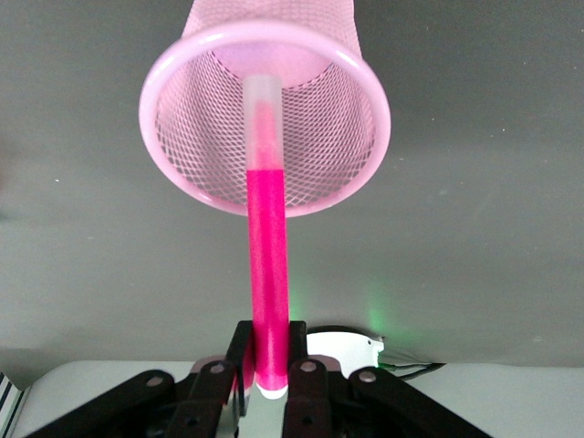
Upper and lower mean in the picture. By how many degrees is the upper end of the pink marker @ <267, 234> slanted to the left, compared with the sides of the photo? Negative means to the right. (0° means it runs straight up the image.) 2
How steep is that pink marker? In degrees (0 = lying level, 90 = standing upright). 48°
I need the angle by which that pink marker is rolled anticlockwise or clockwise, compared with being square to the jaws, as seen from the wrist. 0°
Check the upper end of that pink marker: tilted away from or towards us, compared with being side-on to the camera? Towards us
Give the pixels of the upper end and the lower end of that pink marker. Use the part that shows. <261, 75> and <273, 398>
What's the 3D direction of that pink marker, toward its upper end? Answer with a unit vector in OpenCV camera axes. [-0.03, -0.99, -0.11]
